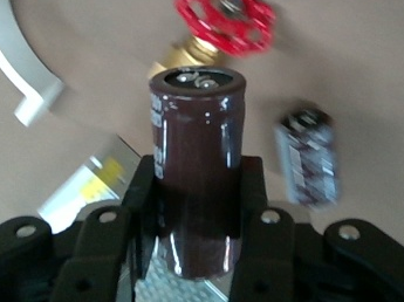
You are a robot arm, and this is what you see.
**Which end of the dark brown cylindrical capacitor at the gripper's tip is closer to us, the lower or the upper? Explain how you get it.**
Ends: upper [193, 67]; lower [201, 277]
Axis, lower to upper (right, down, forward): [-0.04, -0.92, -0.39]
Result: Upper.

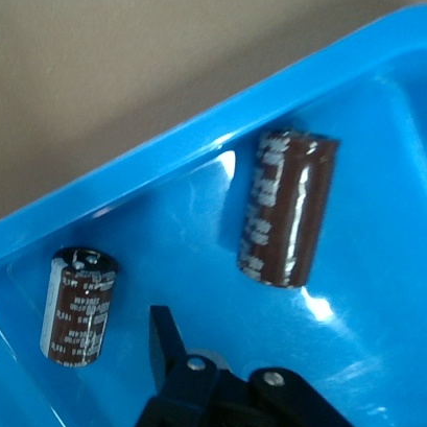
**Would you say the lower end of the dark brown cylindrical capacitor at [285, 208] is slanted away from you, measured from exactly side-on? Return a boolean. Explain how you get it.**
Ends: lower [271, 285]; upper [299, 131]
Axis, upper to lower (right, down, forward): [-0.13, 0.95, 0.28]
Result: True

